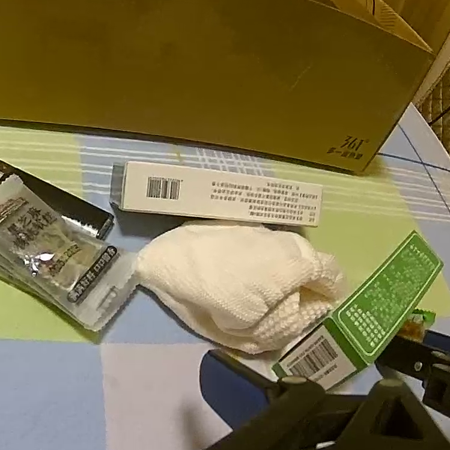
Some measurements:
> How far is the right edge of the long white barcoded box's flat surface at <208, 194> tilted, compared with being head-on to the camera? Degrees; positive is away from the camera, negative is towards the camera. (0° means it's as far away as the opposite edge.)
23
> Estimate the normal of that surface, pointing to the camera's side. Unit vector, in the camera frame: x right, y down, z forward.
x=0.42, y=0.00, z=-0.91
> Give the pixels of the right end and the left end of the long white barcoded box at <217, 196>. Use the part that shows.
<320, 211> and <111, 183>
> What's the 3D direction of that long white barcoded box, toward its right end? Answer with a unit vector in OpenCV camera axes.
x=0.91, y=0.10, z=0.41
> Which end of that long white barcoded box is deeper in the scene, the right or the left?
the right end
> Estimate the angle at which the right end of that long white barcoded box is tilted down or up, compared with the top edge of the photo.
8° down
